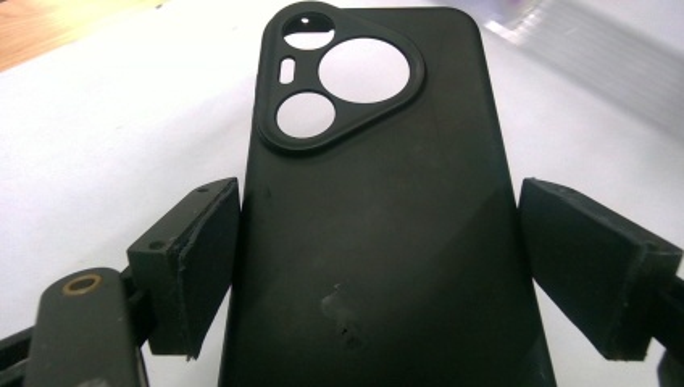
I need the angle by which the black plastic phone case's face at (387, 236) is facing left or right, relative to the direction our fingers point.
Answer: 0°
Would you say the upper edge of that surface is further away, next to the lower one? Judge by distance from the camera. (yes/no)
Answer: yes
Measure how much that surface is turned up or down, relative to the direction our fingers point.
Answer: 40° up
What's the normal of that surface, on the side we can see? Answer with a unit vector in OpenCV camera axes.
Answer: (0.00, -0.39, -0.92)
